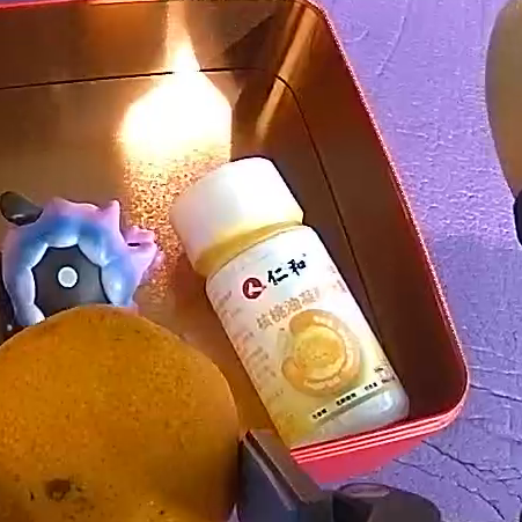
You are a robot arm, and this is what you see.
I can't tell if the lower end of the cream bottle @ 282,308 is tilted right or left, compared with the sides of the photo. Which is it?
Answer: Right
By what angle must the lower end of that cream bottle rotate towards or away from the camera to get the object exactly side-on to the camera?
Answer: Turn it 15 degrees away from the camera
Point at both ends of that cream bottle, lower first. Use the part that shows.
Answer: 348,448 and 214,169
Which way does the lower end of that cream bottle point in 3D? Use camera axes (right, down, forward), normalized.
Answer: x=0.42, y=0.85, z=-0.31
